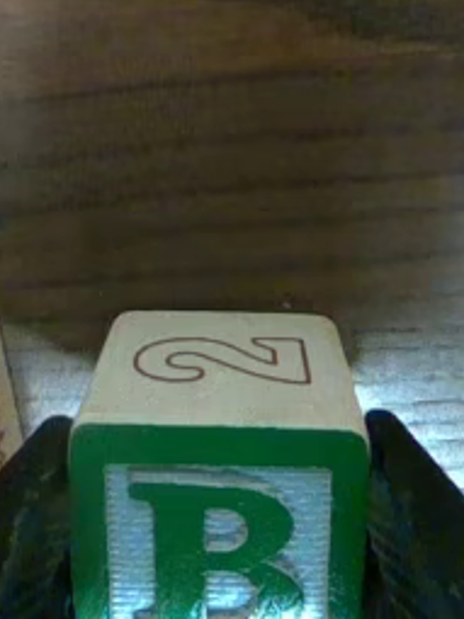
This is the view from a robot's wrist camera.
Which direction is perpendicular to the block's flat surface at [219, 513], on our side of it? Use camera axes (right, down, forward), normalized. x=-0.02, y=0.22, z=-0.98
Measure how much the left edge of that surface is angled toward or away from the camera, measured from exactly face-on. 2° away from the camera.
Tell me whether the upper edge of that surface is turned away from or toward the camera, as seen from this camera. Toward the camera.
